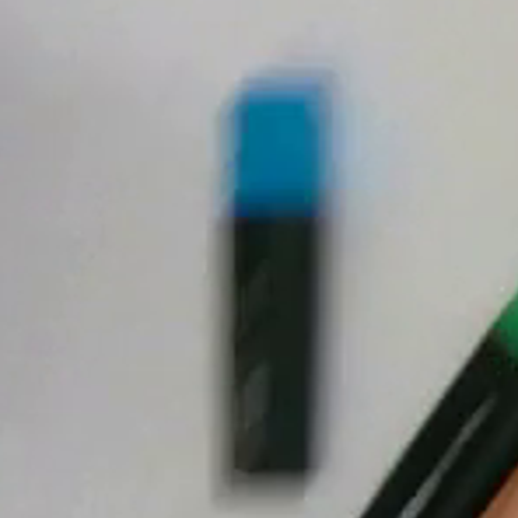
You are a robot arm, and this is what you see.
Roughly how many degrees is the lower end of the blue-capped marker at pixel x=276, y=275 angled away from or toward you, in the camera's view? 4° toward me
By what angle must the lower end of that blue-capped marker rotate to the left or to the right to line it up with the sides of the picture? Turn it 2° to the right
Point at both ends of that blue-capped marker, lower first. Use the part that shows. x=269, y=479 and x=284, y=76
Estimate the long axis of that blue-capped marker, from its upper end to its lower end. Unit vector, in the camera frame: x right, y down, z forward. x=-0.03, y=1.00, z=-0.09
